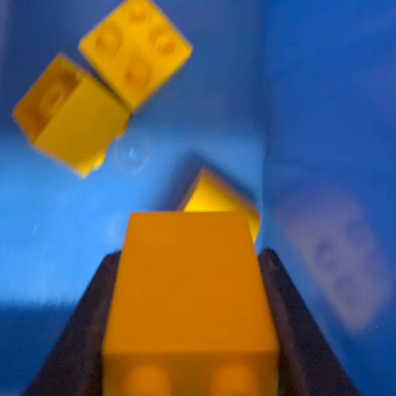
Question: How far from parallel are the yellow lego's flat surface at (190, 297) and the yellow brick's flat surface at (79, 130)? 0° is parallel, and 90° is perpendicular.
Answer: 78 degrees

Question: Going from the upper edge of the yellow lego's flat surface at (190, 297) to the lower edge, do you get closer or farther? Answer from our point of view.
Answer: Closer

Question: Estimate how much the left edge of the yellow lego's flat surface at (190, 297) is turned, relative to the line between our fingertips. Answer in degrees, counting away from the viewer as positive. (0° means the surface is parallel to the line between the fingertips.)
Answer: -2

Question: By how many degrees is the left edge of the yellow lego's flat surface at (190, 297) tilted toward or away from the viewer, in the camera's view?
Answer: 3 degrees toward the viewer

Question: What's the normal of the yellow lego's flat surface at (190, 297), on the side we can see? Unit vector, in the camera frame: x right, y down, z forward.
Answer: x=0.05, y=-0.83, z=-0.56

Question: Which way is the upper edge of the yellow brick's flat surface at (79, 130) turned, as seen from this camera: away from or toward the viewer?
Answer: Toward the viewer

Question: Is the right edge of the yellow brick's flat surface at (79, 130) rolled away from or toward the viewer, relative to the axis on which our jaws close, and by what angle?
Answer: 10 degrees away from the viewer

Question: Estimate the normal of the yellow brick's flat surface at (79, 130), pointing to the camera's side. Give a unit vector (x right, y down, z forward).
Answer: x=0.21, y=0.37, z=-0.91

